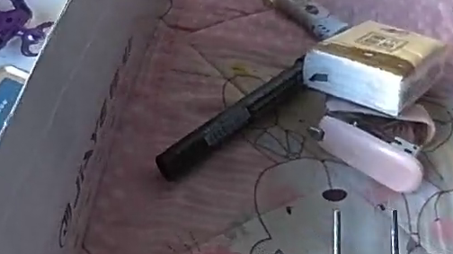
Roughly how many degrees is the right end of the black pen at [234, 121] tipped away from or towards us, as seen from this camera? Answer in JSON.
{"direction": "away", "degrees": 25}
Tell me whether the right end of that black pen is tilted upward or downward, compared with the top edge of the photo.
up
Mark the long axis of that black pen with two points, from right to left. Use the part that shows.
[309, 68] and [160, 174]
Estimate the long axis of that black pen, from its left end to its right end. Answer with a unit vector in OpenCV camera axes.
[0.75, -0.53, 0.40]
